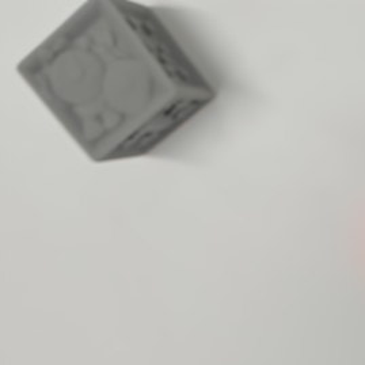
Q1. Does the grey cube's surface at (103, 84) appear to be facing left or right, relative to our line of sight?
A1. left

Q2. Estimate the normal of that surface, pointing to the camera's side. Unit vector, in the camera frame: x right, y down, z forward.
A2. (-0.36, 0.09, -0.93)

